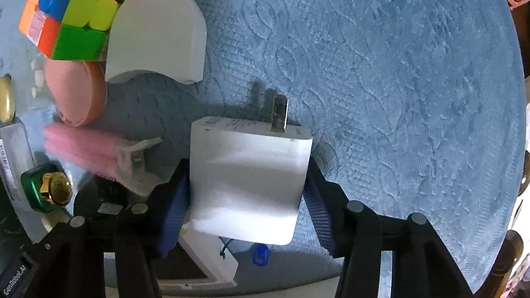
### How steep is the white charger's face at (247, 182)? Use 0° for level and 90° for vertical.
3 degrees

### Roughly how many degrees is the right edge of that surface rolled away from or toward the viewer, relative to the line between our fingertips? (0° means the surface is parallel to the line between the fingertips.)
7 degrees toward the viewer

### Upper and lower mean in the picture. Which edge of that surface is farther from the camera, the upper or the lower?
the lower edge

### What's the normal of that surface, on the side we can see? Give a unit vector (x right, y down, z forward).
x=-0.05, y=0.25, z=-0.97

